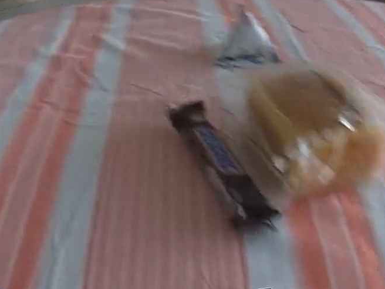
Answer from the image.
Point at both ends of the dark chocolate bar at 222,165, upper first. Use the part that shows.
179,102 and 262,230
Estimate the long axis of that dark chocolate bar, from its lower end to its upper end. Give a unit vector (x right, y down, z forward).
(-0.40, -0.63, 0.66)
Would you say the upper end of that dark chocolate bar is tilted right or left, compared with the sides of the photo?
left
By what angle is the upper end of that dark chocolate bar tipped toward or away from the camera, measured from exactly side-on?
away by 38 degrees
